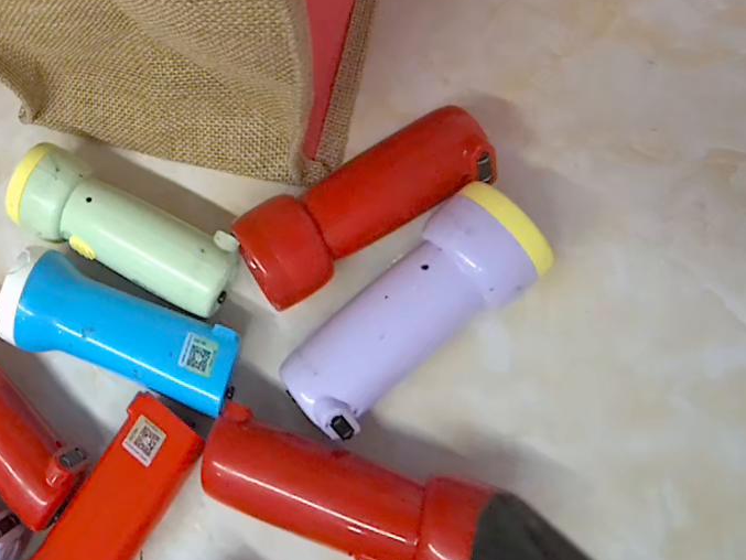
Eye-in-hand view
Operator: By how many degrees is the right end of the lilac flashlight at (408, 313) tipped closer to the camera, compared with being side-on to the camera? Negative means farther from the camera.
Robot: -6
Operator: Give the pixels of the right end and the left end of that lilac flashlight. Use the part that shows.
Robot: (522, 211) and (300, 409)
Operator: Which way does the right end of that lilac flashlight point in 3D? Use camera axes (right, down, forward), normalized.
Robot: x=0.75, y=-0.66, z=0.09
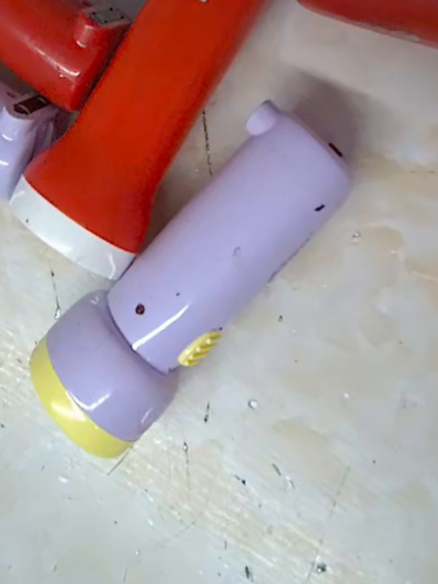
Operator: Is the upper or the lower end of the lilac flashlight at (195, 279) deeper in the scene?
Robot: lower
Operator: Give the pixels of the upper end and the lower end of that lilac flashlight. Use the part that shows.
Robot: (323, 138) and (60, 427)
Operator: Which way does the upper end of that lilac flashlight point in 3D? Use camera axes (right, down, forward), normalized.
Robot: x=0.70, y=-0.70, z=-0.17
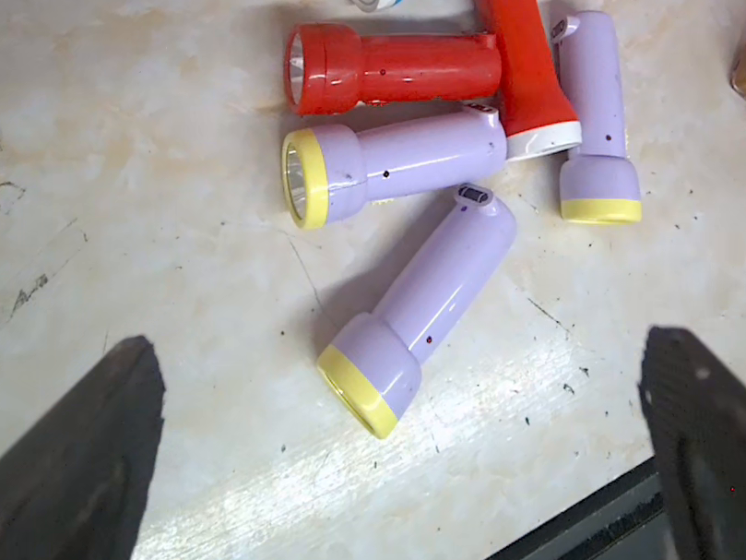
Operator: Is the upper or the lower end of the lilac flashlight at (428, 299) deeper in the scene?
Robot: upper
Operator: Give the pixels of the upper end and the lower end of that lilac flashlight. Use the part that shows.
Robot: (500, 200) and (349, 409)
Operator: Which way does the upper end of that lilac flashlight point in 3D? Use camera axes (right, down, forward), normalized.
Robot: x=0.65, y=-0.71, z=0.26
